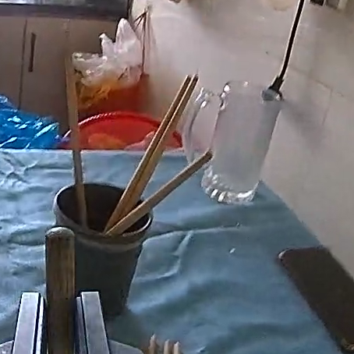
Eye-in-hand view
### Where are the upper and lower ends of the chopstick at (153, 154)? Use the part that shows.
(194, 74) and (110, 233)

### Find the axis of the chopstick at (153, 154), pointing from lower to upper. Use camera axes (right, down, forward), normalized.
x=0.47, y=-0.88, z=0.06

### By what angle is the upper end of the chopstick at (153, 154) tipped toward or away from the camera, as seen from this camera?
away by 4°

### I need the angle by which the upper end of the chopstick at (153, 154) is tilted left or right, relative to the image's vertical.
right by 28°

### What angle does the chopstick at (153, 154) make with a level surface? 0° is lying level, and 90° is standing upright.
58°

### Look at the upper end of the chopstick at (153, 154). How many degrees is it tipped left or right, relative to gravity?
right by 17°

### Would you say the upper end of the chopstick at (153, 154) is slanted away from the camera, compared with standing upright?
yep

